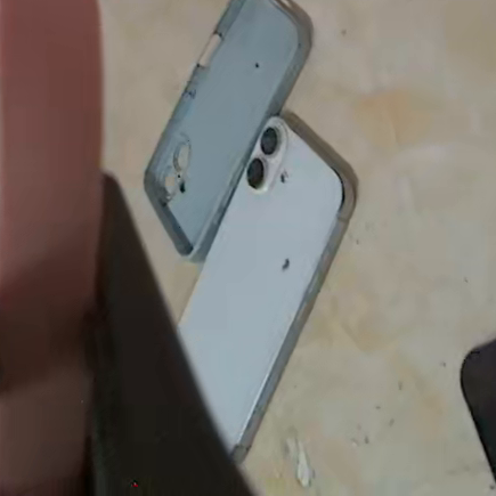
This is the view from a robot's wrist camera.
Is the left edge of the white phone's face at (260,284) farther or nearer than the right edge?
Farther

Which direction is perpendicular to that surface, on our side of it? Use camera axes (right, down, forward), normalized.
[-0.76, -0.15, -0.63]

